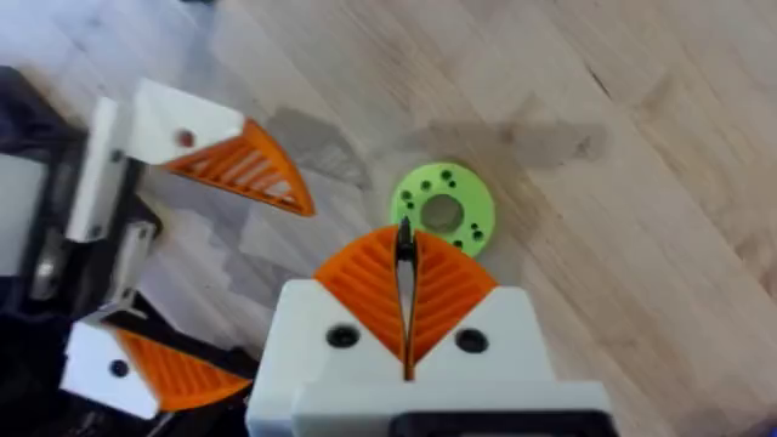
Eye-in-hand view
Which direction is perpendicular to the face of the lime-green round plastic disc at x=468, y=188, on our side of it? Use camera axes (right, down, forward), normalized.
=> (-0.13, 0.22, -0.97)
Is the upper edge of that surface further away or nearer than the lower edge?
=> nearer
